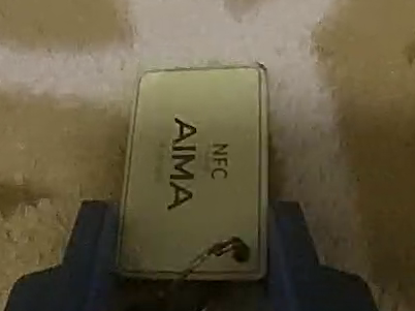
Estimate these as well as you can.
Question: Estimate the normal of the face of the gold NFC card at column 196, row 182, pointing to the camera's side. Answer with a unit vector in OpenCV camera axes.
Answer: x=-0.04, y=-0.37, z=-0.93

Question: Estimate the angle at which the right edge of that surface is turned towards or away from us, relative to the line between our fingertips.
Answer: 4 degrees towards

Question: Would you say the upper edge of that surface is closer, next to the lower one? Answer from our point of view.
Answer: no

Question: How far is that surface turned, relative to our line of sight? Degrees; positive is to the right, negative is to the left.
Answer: -3

